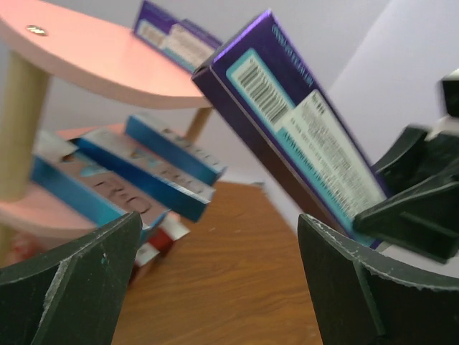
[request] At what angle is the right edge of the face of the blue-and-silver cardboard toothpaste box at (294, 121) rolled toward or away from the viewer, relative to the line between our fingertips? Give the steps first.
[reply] Normal (right, down, forward): [0.35, 0.18, -0.92]
Line between the fingertips: [1.00, 0.00, 0.00]
Result: Away by 20 deg
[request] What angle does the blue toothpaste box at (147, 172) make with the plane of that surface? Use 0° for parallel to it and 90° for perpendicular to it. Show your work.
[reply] Ends: right (205, 209); left (82, 130)
Axis, left to right (right, down, forward): [0.84, 0.54, 0.04]
Other normal: [0.35, 0.18, -0.92]
Result: 21 deg
